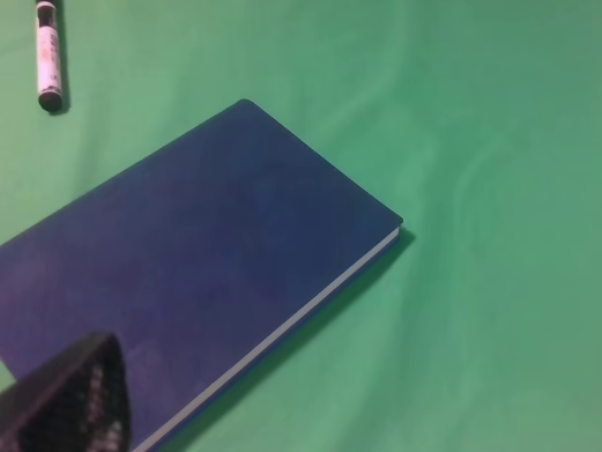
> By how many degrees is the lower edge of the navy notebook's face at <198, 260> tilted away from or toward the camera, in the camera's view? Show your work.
Normal (right, down, forward): x=-0.06, y=-0.60, z=-0.80
Result: Toward the camera by 35°.
